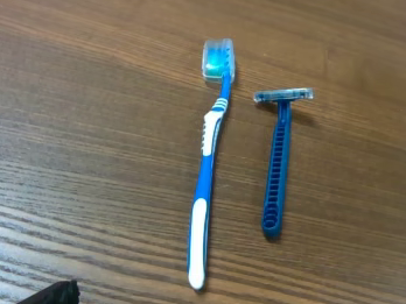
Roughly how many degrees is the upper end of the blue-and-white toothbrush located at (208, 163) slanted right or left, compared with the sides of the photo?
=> right by 8°
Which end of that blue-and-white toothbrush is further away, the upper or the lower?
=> the upper end
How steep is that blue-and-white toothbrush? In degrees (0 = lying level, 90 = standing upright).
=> 1°
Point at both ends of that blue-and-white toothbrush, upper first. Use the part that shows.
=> (225, 38) and (190, 289)
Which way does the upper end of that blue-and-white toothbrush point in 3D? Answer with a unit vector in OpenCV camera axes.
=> x=0.12, y=-0.81, z=0.57
